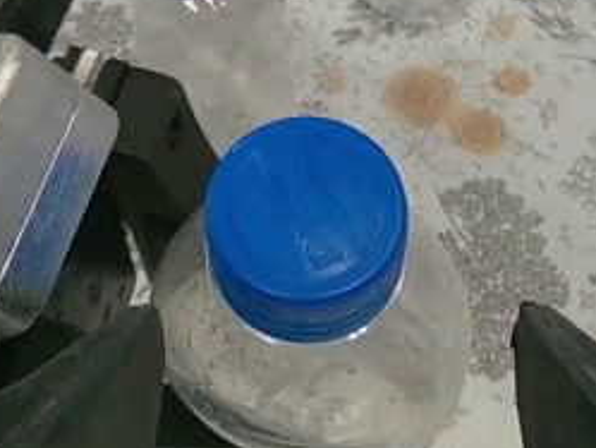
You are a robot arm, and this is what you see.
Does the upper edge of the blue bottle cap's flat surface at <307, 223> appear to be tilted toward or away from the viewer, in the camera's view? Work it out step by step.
Normal (right, down, forward): x=-0.01, y=-0.30, z=-0.95
Result: away
